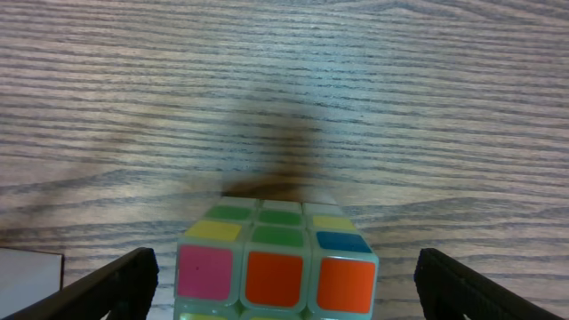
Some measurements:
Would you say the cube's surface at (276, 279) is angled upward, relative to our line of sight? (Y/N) N
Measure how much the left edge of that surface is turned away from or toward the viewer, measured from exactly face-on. Away from the viewer by 2 degrees.
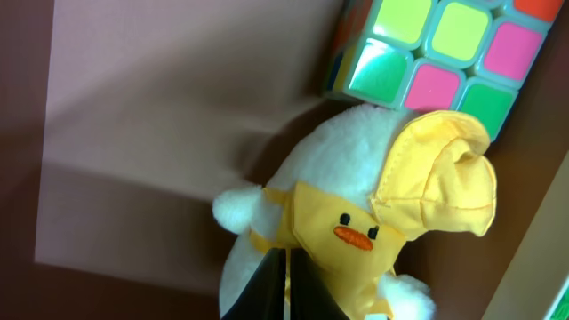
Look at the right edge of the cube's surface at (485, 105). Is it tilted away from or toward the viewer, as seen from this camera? Away from the viewer.
